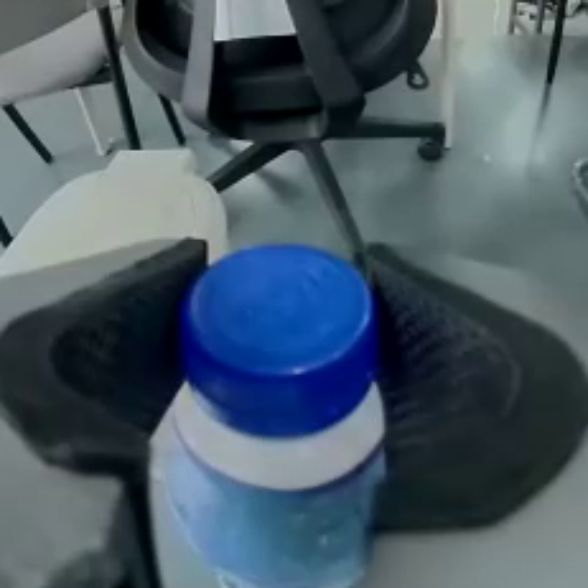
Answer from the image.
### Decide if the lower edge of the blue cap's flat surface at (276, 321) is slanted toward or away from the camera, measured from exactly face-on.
toward the camera

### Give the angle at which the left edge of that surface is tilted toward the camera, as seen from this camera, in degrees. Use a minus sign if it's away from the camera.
-3

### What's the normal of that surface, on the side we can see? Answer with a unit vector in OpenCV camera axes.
[-0.01, -0.43, -0.90]

